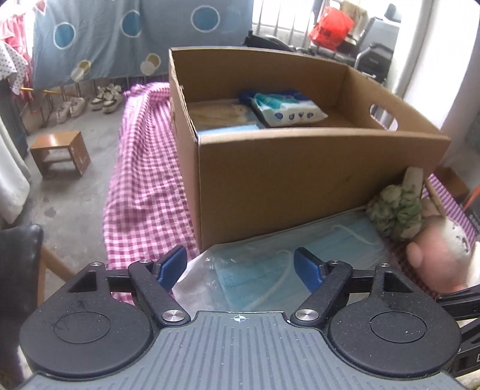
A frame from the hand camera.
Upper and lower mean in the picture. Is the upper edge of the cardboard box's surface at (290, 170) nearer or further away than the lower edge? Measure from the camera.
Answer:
Nearer.
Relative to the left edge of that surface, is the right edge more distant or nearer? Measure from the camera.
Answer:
More distant.
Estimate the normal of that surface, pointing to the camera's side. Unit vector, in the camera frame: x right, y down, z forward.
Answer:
[0.31, 0.70, -0.64]
